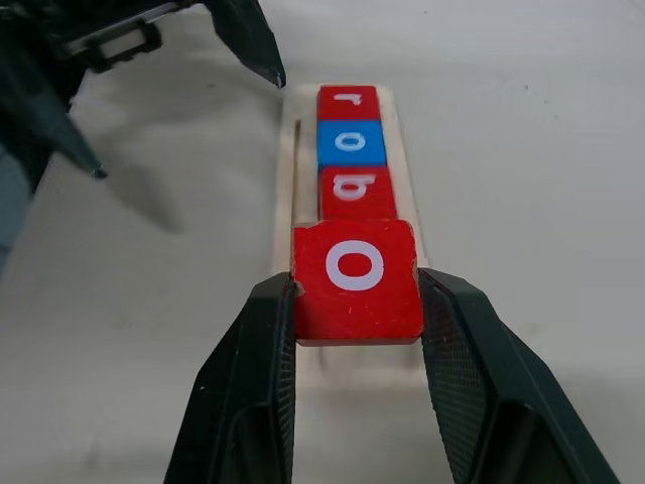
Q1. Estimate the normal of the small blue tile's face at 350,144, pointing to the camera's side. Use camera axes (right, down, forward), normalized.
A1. [-0.01, -0.57, -0.82]

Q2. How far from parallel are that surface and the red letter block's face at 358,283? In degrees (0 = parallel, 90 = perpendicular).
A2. 1 degree

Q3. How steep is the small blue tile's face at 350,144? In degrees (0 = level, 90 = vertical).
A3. 1 degree

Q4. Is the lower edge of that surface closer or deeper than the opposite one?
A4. closer

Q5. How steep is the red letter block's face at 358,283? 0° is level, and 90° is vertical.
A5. 2 degrees

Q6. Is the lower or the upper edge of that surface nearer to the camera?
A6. the lower edge

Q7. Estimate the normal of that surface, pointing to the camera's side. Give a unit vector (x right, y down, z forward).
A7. [-0.03, -0.56, -0.83]

